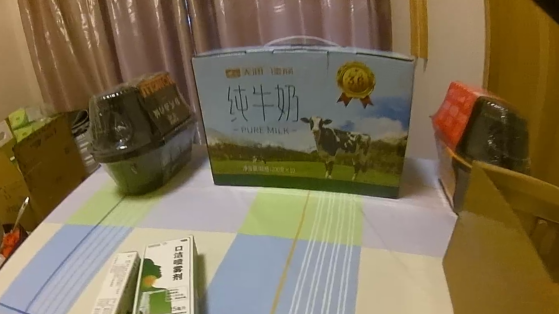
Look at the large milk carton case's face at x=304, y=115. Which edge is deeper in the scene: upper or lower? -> lower
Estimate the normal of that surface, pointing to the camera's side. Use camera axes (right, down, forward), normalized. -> x=-0.15, y=0.40, z=-0.90
